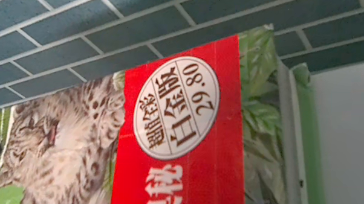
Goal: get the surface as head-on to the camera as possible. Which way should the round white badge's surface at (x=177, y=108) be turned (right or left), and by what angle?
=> turn it right by 37 degrees
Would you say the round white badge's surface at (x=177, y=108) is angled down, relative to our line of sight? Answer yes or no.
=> no
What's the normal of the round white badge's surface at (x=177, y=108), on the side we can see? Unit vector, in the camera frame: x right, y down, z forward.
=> (-0.55, -0.39, -0.74)
